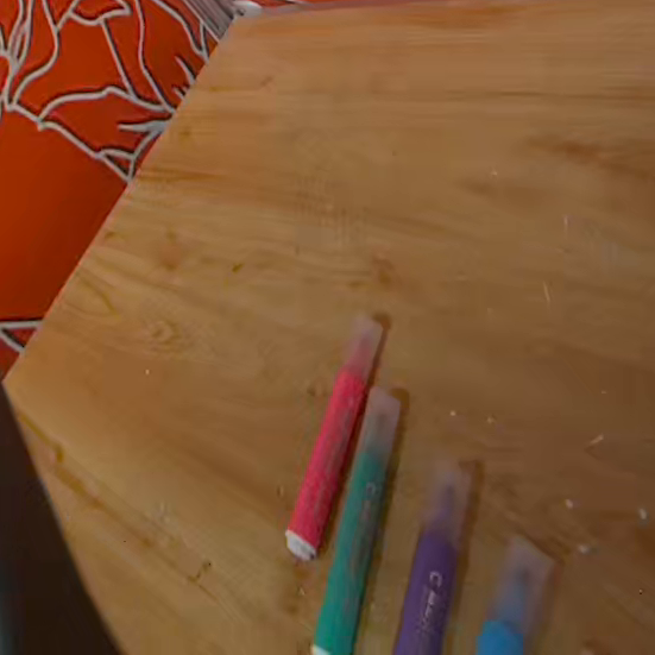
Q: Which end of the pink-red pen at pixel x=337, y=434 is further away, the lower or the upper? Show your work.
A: Ends: upper x=373, y=317; lower x=298, y=558
Axis, lower to upper (right, down, forward): x=0.36, y=-0.81, z=0.47
Result: upper
